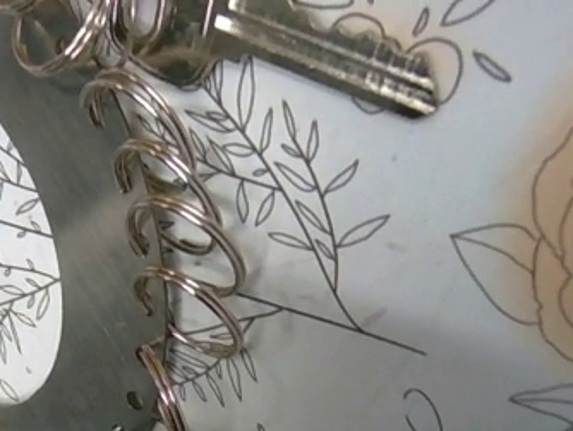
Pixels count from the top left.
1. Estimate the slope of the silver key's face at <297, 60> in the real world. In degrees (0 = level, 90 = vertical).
2 degrees
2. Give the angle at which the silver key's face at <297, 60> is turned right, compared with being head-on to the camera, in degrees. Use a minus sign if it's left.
-25
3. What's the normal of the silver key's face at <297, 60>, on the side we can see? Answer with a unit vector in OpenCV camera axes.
[-0.43, 0.20, -0.88]
